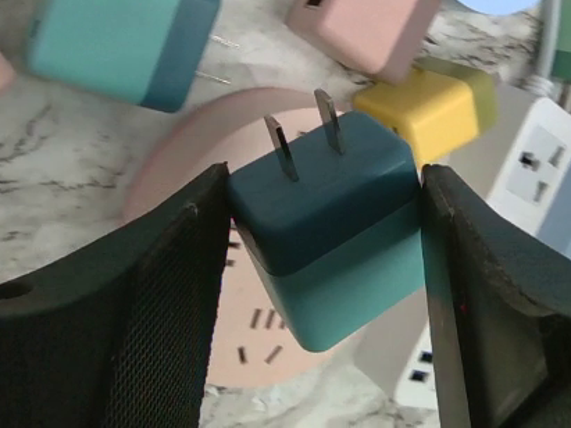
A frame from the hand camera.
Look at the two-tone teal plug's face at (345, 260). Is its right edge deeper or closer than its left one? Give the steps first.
Normal (right, down, forward): (0.38, 0.56, -0.73)
Result: Deeper
